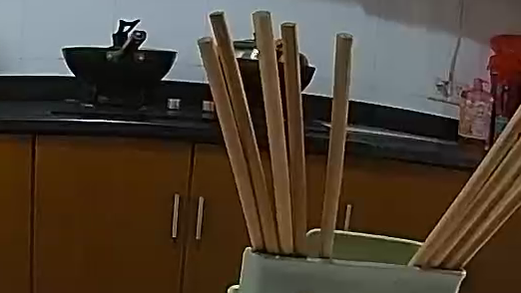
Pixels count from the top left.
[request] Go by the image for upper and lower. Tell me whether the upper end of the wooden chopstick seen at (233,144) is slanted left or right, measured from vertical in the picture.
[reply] left
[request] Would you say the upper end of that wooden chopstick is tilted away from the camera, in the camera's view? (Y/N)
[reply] N
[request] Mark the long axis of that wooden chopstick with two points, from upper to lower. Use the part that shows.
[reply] (203,37) and (260,251)
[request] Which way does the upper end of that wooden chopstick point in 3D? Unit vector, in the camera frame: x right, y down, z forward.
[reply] (-0.20, -0.88, -0.43)
